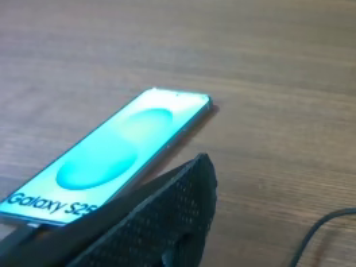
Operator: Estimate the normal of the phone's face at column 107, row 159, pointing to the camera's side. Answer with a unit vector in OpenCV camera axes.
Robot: x=-0.22, y=-0.78, z=-0.58
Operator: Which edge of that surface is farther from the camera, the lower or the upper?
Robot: The upper edge
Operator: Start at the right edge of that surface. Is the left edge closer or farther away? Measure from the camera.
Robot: Farther away
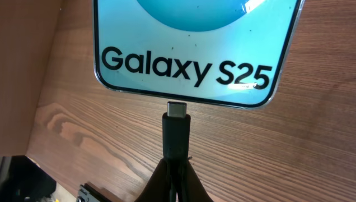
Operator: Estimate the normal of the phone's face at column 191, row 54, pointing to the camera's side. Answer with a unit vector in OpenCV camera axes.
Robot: x=-0.13, y=0.28, z=-0.95
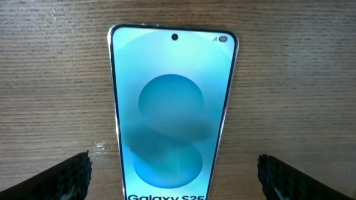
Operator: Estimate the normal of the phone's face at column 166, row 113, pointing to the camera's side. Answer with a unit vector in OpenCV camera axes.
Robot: x=0.06, y=0.43, z=-0.90
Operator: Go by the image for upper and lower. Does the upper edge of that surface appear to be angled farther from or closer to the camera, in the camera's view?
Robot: Closer to the camera
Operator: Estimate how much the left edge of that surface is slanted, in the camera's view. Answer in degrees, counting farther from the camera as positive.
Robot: 0
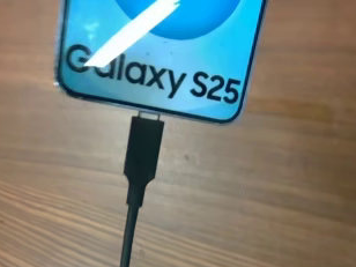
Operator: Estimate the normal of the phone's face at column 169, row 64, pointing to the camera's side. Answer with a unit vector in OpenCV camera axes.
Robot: x=0.23, y=0.10, z=-0.97
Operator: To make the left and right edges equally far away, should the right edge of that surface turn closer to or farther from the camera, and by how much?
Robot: Turn it closer to the camera by 12 degrees
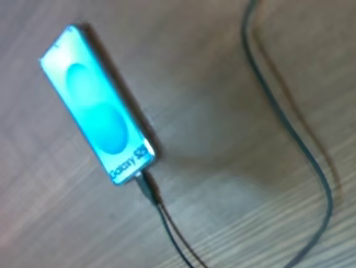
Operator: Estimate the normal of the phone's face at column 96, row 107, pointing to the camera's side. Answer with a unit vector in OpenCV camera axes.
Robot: x=-0.67, y=0.13, z=-0.73
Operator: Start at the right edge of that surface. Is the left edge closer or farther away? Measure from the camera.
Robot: Farther away
